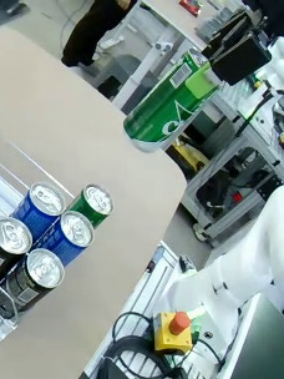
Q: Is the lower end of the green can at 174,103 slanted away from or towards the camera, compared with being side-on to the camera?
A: away from the camera
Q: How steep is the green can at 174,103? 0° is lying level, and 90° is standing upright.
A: 88°
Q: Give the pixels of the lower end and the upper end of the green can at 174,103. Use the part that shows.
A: 136,145 and 210,62
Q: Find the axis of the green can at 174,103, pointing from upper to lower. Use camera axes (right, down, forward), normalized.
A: x=-0.61, y=0.54, z=0.58
